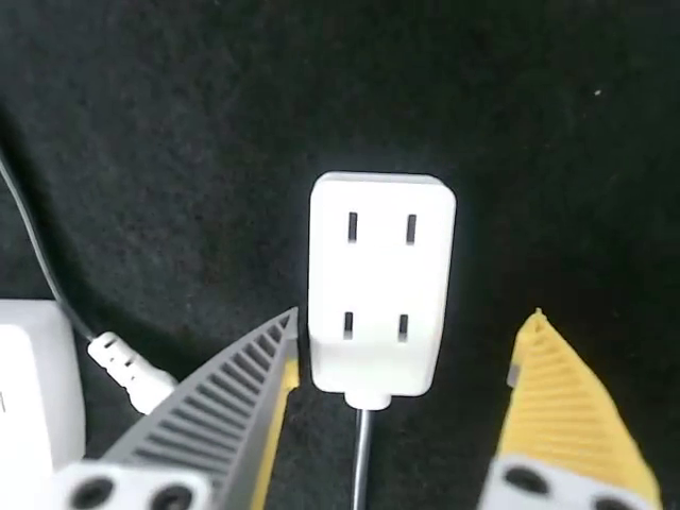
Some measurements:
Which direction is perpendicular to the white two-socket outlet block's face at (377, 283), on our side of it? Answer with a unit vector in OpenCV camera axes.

[-0.05, 0.24, -0.97]

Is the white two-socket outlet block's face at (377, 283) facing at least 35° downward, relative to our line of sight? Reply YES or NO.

NO

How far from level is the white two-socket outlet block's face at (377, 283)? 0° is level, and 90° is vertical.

1°

